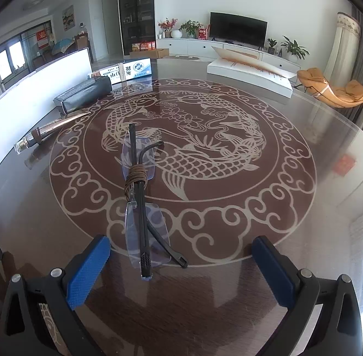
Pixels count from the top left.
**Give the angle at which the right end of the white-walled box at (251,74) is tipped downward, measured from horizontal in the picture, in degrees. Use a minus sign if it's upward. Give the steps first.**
Ends: right (292,91); left (208,63)
Result: 18

